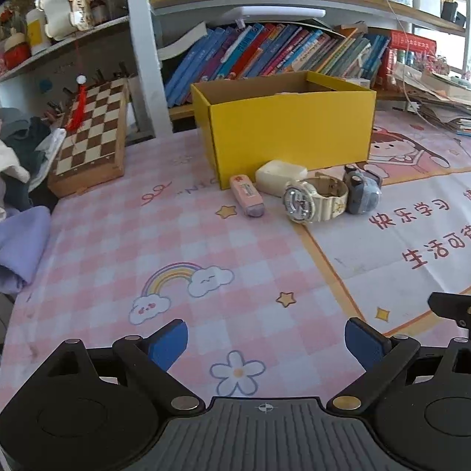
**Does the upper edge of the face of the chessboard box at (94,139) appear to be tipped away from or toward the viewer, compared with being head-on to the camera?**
Away.

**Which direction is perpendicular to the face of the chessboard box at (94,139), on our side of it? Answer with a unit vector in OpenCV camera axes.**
(-0.03, -0.41, -0.91)

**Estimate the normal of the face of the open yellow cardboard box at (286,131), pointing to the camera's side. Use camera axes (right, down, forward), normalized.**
(0.25, 0.63, -0.74)

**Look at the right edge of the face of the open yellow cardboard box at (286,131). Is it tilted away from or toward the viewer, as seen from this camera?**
Away.

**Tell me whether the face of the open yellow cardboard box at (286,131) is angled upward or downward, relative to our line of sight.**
Down.

